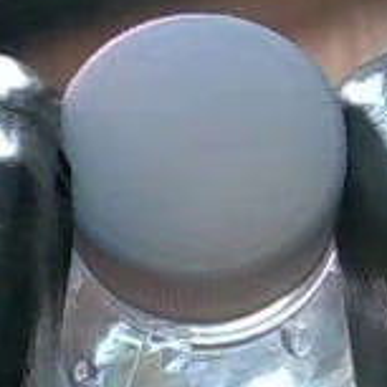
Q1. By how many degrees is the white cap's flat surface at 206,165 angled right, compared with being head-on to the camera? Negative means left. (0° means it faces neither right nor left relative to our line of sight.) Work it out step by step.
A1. Normal (right, down, forward): x=-0.05, y=-0.42, z=-0.91
Result: -3

